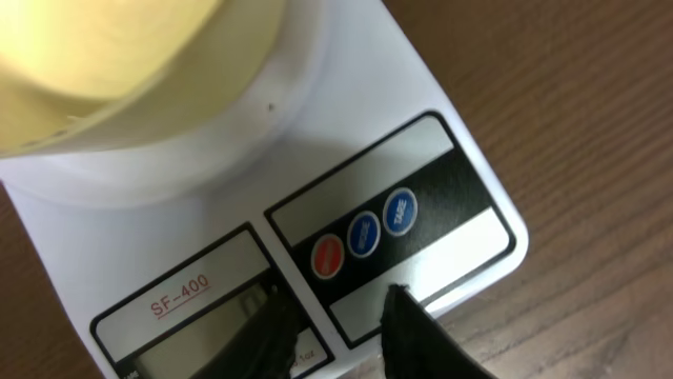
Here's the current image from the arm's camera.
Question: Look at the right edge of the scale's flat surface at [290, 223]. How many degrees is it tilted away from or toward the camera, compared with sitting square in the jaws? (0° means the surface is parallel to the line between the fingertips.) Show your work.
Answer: Normal (right, down, forward): (-0.04, 0.00, -1.00)
Line between the fingertips: (1.00, 0.01, -0.01)
Result: toward by 2 degrees

